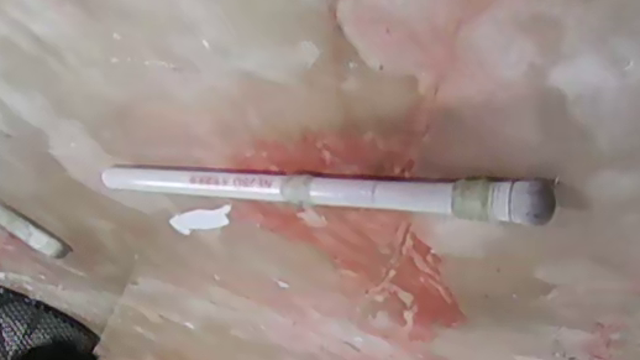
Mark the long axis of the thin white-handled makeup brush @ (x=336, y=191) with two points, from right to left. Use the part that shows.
(x=555, y=206) and (x=102, y=176)

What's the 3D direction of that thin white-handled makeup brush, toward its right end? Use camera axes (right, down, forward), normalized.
[0.84, 0.03, -0.55]

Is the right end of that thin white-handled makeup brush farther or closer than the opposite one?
Closer

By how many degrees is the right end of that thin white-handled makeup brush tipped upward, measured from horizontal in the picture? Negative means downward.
-4

